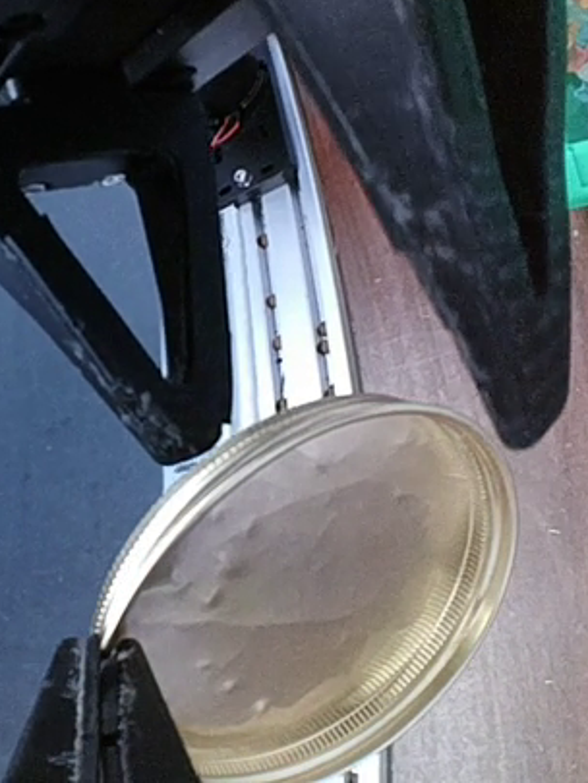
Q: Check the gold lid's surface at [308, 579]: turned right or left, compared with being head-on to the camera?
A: Right
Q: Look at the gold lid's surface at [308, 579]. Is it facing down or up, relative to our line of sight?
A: Down
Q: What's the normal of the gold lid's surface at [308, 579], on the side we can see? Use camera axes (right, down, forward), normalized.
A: [0.53, 0.30, -0.79]
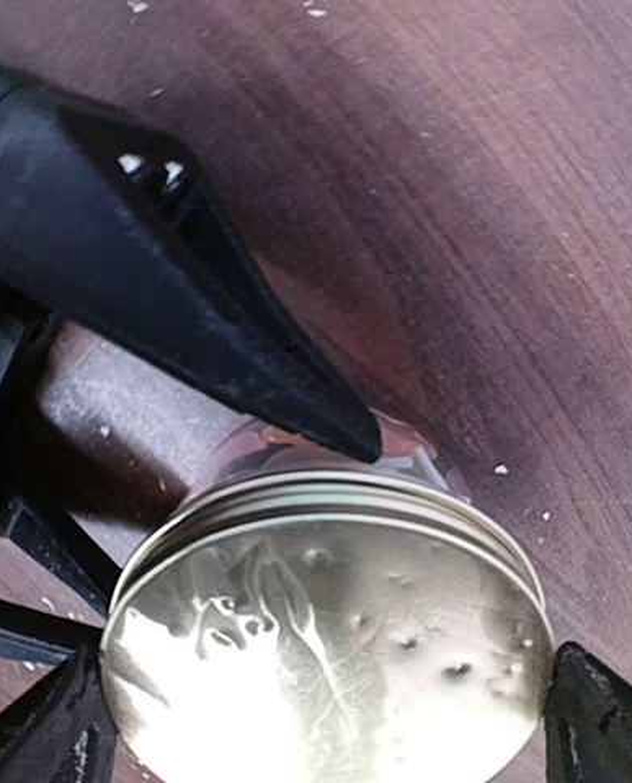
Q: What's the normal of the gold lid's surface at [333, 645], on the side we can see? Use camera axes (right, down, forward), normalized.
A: [0.01, 0.19, -0.98]
